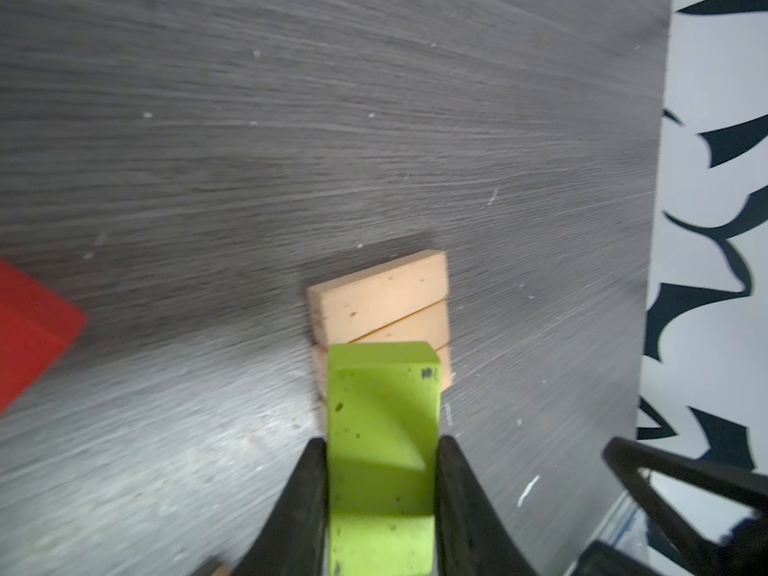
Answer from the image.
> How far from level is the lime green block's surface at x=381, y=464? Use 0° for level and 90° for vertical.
29 degrees
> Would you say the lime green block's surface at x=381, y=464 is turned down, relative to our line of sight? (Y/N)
Y
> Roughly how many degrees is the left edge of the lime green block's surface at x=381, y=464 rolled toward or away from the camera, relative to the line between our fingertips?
toward by 6 degrees
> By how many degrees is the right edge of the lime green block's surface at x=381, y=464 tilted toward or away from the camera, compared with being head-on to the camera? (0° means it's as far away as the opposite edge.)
away by 9 degrees
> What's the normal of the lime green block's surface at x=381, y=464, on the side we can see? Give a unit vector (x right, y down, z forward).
[0.14, 0.15, -0.98]
